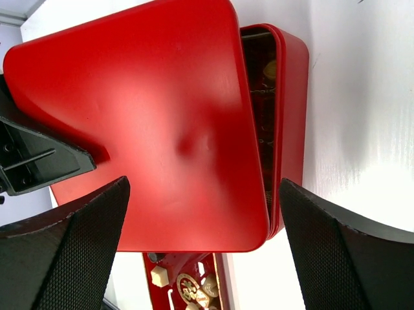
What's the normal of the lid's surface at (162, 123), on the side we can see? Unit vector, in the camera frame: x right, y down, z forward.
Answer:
(-0.24, 0.29, -0.92)
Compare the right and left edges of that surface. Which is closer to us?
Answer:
Right
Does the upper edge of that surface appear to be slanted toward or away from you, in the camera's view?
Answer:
Toward
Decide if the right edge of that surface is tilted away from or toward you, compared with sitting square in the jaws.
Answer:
Toward
